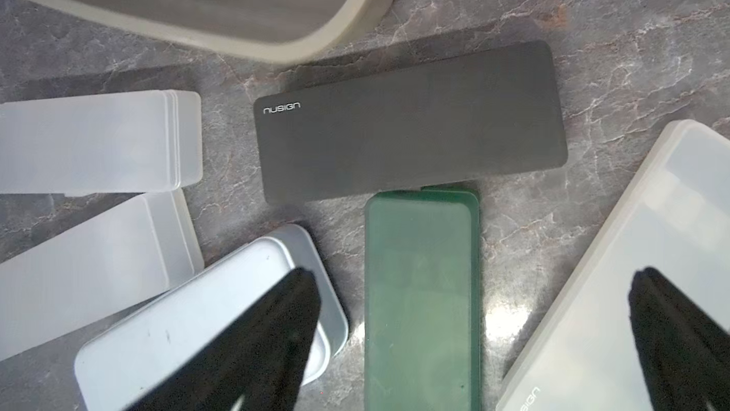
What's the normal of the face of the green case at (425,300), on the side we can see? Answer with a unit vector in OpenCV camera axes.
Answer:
[-0.45, 0.22, -0.87]
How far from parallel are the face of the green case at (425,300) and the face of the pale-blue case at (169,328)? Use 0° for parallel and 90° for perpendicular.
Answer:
4°
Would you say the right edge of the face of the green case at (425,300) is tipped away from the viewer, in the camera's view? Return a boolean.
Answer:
false
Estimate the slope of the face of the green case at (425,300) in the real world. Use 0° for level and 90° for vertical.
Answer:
1°
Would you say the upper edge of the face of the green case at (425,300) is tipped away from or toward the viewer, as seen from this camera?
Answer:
toward
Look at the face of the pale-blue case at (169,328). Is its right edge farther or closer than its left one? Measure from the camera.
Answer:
closer
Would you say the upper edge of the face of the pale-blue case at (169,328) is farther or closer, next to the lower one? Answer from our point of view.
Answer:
closer
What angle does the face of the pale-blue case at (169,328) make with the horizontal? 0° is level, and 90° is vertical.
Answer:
2°
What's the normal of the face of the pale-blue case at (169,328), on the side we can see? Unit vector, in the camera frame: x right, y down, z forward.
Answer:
[-0.47, 0.27, -0.84]
